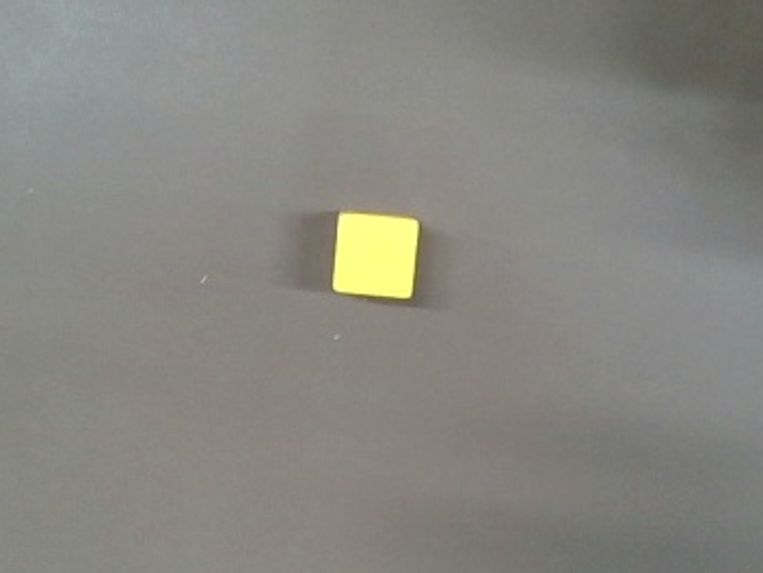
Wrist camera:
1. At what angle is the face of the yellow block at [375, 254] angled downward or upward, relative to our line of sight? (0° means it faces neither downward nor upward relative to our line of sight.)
3° down.
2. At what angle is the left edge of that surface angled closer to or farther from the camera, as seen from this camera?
5° closer.
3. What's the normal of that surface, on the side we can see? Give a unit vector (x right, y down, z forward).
[0.09, 0.09, -0.99]
